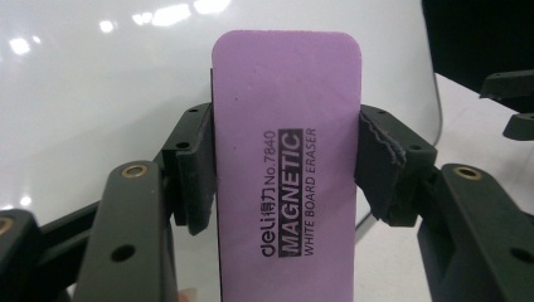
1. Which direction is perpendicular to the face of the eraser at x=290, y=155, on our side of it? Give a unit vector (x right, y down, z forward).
[0.06, 0.08, -0.99]
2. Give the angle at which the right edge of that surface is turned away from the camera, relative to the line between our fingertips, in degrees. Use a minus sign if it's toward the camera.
4
